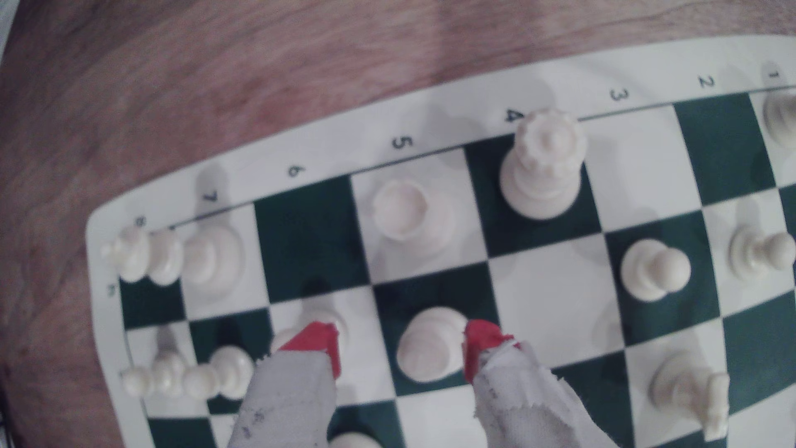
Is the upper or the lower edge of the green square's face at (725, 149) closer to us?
lower

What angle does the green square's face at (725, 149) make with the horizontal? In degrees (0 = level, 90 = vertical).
0°

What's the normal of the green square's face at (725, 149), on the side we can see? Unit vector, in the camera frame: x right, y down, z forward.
(-0.22, -0.11, -0.97)

